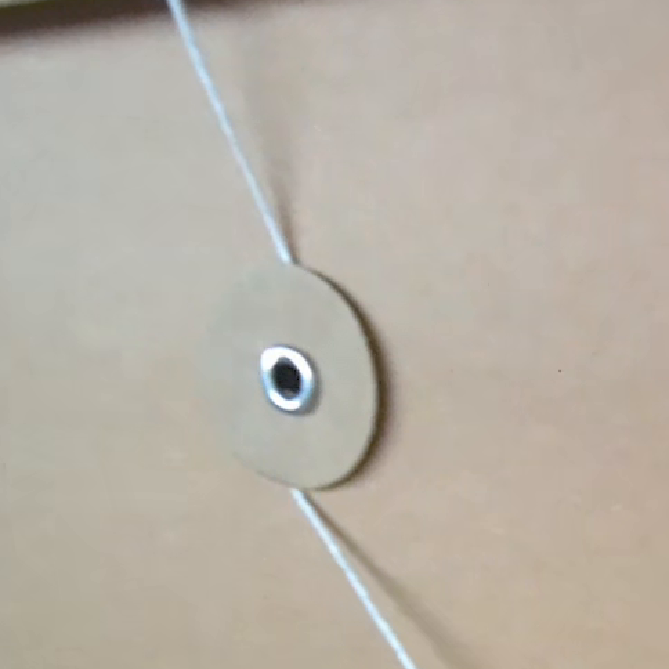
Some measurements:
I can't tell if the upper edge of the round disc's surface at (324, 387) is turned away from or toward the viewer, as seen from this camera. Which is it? toward the viewer
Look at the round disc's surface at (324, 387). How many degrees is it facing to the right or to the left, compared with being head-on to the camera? to the left by 45 deg
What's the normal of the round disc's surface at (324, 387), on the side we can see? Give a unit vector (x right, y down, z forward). x=-0.69, y=0.10, z=-0.72
